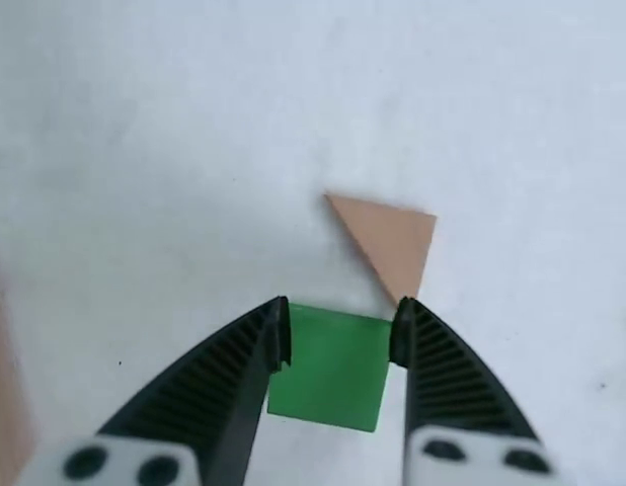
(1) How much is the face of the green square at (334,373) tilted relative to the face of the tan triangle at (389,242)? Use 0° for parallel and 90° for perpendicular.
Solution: 2°.
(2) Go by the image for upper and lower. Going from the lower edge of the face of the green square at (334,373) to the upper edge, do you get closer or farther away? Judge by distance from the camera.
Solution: Closer.
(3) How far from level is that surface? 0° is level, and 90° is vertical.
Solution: 1°.
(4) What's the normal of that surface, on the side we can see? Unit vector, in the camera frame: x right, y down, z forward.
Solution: (-0.04, 0.19, -0.98)
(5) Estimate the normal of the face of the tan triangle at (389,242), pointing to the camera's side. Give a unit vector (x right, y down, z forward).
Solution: (-0.06, 0.16, -0.98)
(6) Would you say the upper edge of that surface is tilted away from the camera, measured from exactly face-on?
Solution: No.
